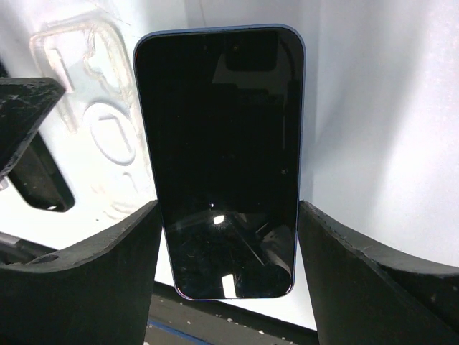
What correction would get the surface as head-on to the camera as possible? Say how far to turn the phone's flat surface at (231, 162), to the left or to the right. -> turn it to the right by 3°
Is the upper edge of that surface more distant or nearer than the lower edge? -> nearer
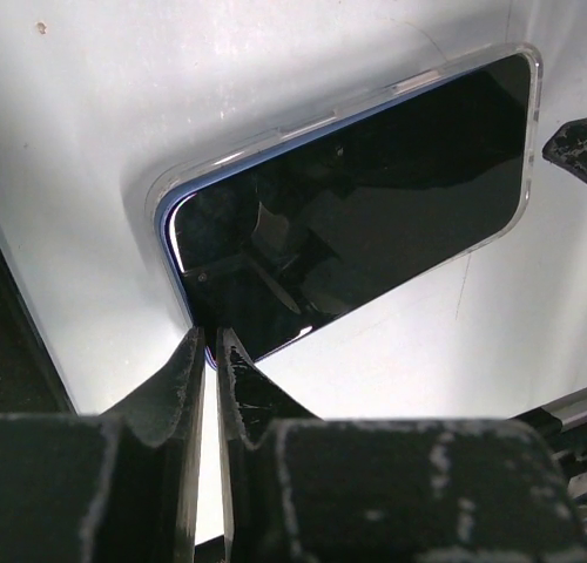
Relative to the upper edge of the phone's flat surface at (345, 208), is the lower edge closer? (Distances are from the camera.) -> no
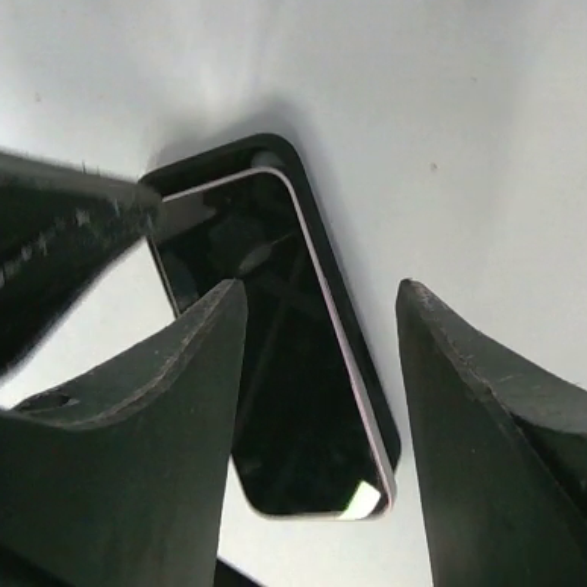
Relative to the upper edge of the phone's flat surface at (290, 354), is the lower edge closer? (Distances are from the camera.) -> no
